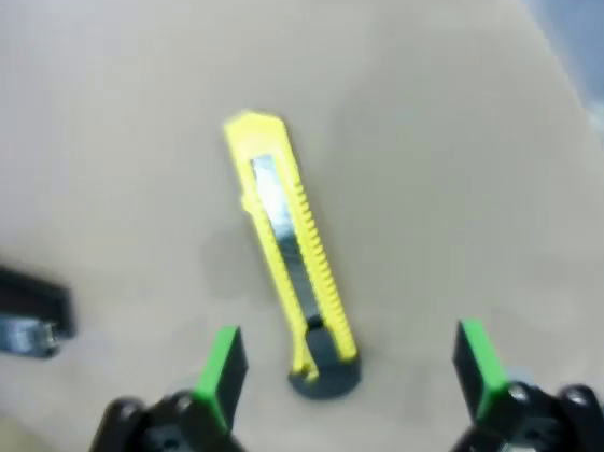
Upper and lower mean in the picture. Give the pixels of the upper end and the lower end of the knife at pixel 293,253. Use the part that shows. 252,109 and 339,396
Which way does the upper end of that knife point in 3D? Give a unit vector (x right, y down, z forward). x=-0.26, y=-0.93, z=-0.27
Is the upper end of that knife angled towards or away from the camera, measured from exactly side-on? towards the camera
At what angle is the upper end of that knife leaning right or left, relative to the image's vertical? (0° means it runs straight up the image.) left by 17°
